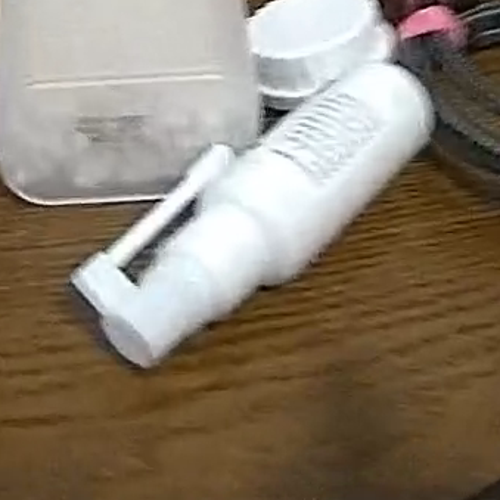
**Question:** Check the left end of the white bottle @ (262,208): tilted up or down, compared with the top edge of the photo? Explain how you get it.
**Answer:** Ends: left (101,331); right (419,81)
Result: Down.

